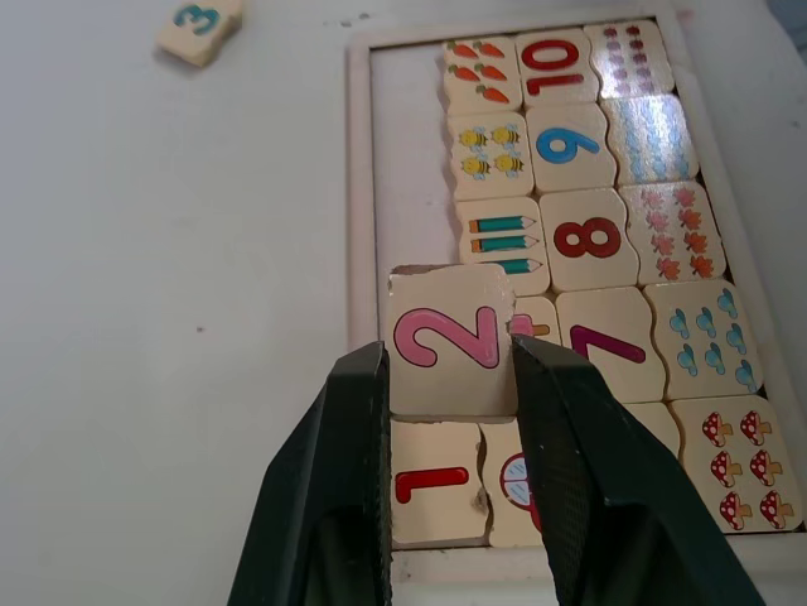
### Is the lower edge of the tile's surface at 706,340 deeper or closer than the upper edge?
Closer

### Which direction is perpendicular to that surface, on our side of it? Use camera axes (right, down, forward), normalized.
(-0.04, -0.33, -0.94)

